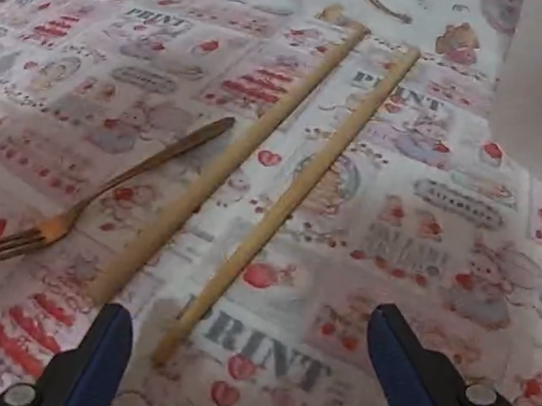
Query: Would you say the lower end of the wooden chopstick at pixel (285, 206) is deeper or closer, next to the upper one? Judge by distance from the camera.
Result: closer
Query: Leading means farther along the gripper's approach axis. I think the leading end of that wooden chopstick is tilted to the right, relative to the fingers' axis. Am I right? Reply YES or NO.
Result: YES
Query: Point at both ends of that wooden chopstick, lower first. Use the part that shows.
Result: (151, 360) and (416, 48)
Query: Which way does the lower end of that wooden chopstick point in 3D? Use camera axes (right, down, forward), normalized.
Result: x=-0.56, y=0.63, z=-0.54
